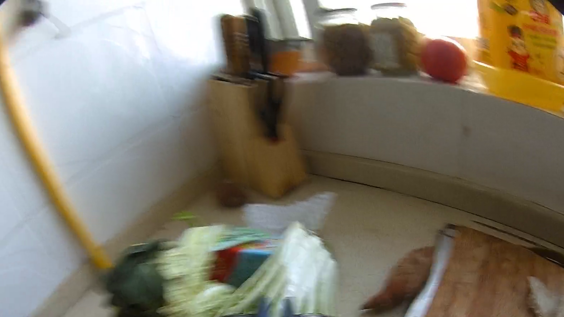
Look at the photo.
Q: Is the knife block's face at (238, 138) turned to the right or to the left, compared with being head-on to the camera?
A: To the left
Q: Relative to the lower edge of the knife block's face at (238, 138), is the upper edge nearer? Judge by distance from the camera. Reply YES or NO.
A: YES
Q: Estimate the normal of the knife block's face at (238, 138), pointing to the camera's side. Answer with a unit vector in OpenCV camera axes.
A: x=-0.73, y=0.42, z=-0.55
